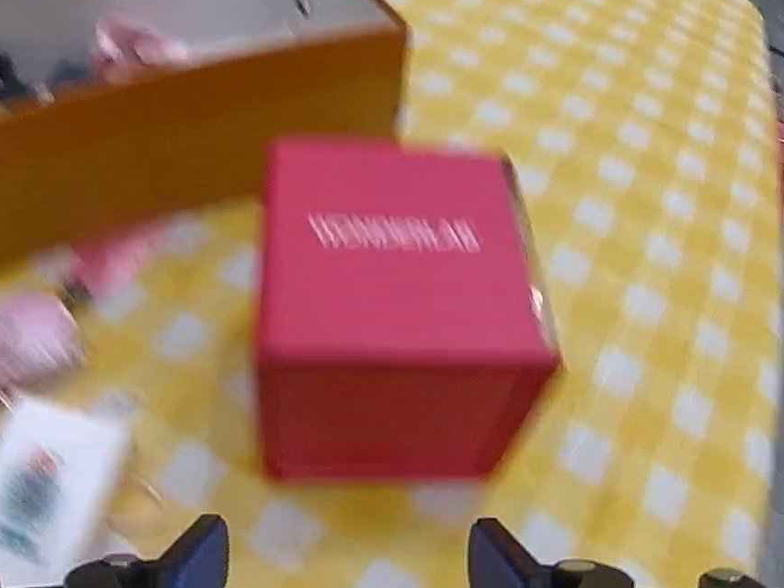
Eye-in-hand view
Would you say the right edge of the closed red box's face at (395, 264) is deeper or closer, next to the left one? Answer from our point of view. Deeper
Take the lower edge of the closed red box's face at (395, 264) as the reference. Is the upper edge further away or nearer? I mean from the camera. Further away
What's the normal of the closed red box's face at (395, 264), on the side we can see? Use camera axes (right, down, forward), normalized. x=0.11, y=-0.61, z=-0.78
